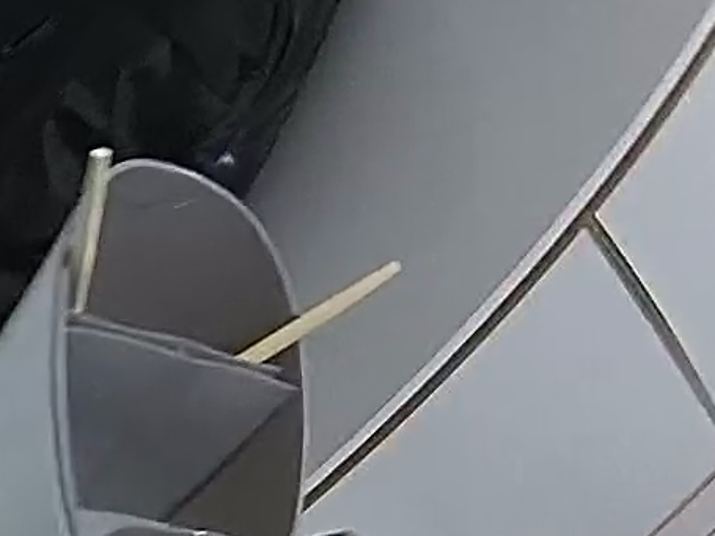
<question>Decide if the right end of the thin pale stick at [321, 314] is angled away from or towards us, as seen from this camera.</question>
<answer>Away from us.</answer>
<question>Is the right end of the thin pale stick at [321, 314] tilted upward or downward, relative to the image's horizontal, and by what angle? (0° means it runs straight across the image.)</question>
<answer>33° upward.</answer>
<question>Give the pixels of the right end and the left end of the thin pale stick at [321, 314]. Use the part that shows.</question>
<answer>[400, 263] and [241, 364]</answer>
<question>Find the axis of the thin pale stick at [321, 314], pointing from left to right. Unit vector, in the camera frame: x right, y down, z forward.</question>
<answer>[0.83, -0.50, 0.25]</answer>
